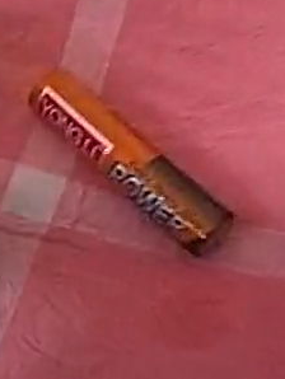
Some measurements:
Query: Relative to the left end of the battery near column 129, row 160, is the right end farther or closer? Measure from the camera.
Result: Closer.
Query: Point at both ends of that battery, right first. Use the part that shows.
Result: column 217, row 240 and column 43, row 79
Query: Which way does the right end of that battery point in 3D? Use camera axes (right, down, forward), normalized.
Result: (0.70, 0.66, -0.29)
